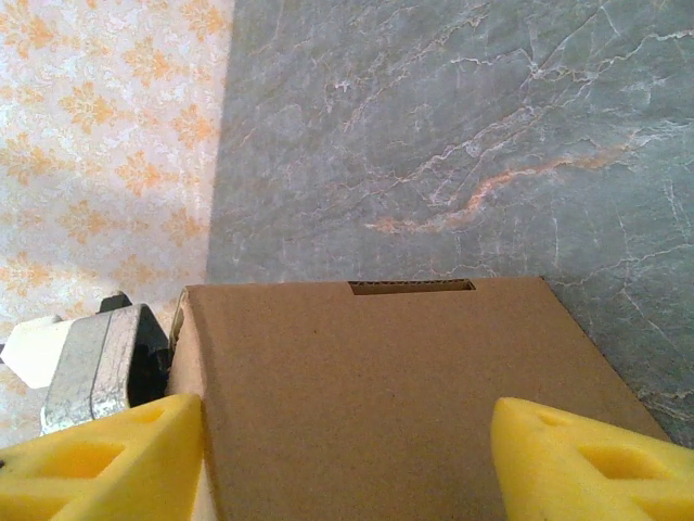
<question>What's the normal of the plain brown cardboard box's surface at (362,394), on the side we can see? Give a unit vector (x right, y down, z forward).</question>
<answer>(0.37, -0.69, -0.62)</answer>
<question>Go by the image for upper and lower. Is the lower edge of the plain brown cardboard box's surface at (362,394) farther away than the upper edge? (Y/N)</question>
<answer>N</answer>
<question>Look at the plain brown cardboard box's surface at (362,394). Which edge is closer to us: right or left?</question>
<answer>the left edge</answer>
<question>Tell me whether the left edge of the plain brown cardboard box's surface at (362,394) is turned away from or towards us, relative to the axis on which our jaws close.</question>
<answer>towards us</answer>
